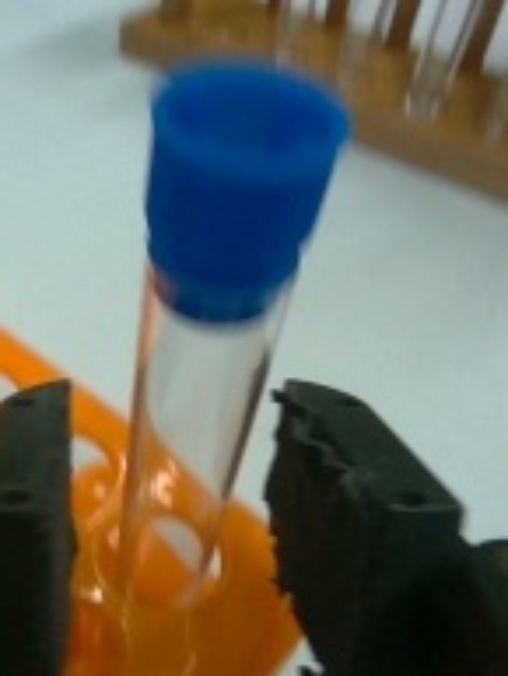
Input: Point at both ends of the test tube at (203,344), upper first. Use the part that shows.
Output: (257,65) and (152,602)
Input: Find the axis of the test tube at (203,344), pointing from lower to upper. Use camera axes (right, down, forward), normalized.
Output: (0.18, -0.72, -0.67)
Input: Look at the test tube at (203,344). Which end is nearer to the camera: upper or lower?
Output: the upper end
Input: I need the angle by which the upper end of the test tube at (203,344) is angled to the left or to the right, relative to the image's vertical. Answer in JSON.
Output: {"direction": "right", "degrees": 11}
